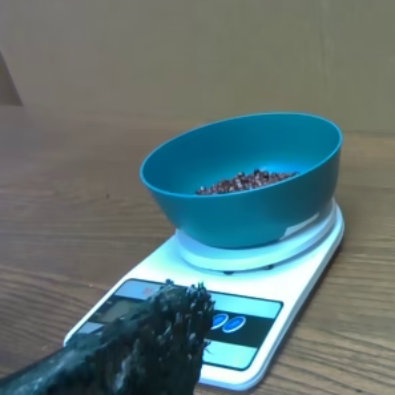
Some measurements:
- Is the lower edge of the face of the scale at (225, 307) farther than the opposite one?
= no
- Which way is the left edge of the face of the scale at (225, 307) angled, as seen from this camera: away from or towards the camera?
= away from the camera
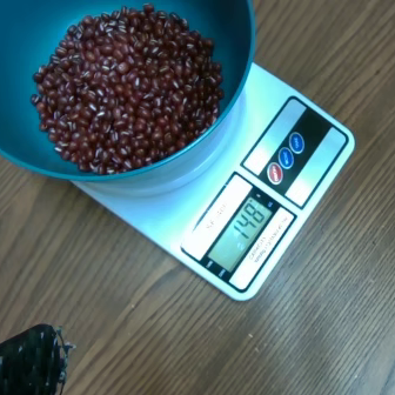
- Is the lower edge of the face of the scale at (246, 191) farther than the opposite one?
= no
